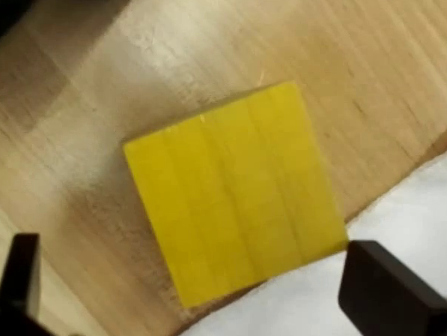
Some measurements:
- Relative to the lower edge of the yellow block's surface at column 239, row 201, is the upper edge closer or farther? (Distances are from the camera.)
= Closer.
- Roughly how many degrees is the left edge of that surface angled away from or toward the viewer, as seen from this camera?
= 8° toward.
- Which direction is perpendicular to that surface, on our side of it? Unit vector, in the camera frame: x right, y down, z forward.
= [0.10, 0.09, -0.99]
